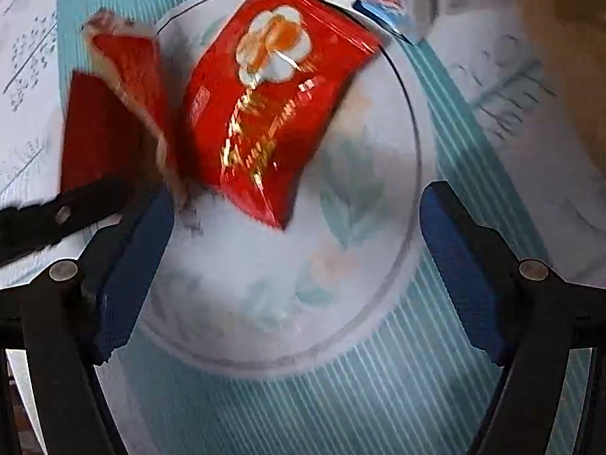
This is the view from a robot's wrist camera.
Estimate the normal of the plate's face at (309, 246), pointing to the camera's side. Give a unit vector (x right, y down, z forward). [-0.42, 0.04, -0.91]
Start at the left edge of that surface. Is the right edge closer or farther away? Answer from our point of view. Closer
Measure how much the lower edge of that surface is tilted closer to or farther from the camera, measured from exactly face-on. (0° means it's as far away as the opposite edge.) Farther by 5 degrees
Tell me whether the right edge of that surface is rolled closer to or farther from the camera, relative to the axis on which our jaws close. Closer
